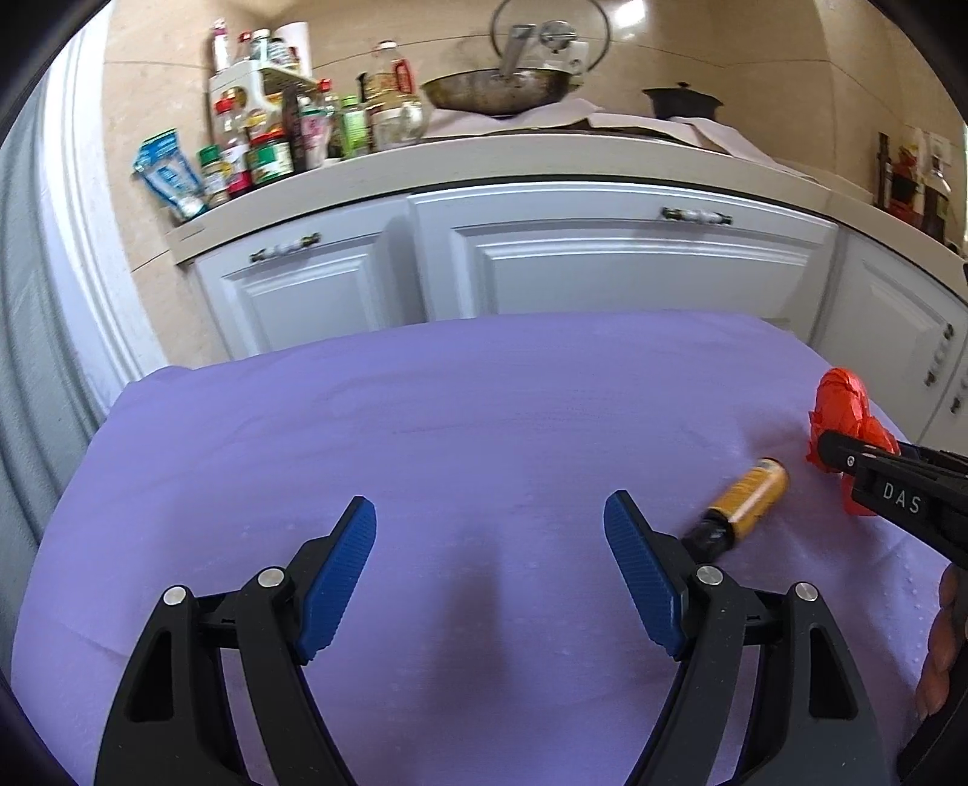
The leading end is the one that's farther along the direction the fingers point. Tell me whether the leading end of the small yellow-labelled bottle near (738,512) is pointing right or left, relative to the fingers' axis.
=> right
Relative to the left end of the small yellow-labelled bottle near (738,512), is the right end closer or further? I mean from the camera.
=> further
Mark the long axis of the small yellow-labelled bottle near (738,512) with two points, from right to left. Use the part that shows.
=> (782,466) and (690,555)
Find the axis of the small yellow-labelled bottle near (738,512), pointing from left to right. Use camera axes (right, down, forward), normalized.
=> [0.89, -0.41, 0.21]
